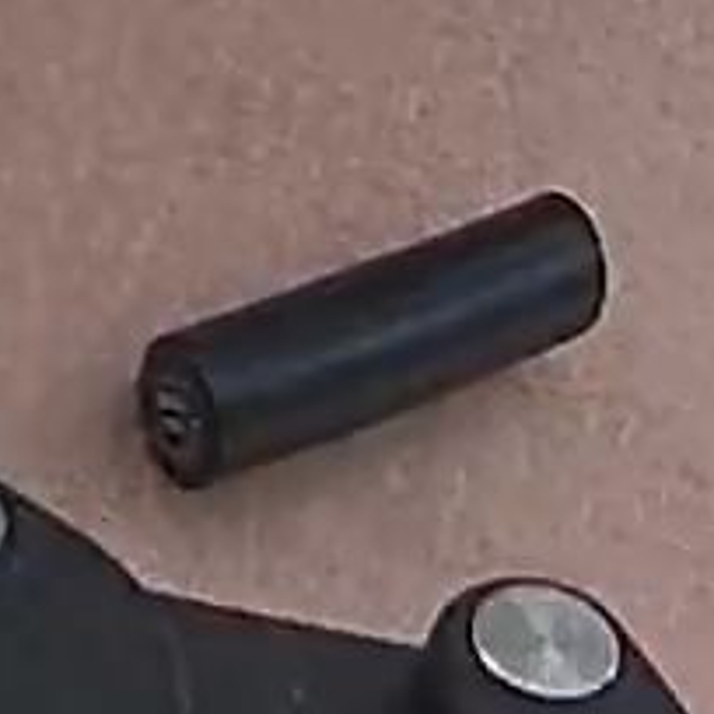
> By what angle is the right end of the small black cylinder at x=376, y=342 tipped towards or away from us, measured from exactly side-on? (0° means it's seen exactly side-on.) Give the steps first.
Ends: right x=605, y=248; left x=143, y=426
Axis, left to right (right, down, forward): (0.82, -0.26, 0.51)
Result: away from us by 32 deg
